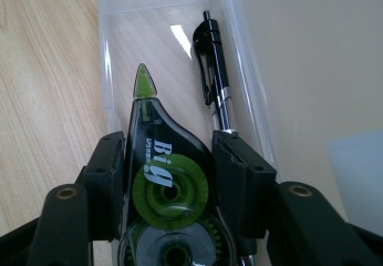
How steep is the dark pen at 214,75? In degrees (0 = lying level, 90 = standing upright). 4°
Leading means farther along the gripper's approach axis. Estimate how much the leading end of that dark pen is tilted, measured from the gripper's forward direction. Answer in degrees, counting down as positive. -61
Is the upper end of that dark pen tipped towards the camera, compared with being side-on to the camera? no
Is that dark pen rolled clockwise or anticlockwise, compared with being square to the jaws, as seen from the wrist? anticlockwise
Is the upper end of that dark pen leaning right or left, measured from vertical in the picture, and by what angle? 11° left
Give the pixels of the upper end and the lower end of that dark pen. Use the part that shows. 202,12 and 225,134
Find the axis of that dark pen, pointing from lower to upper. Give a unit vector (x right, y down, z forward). x=-0.15, y=-0.97, z=0.17
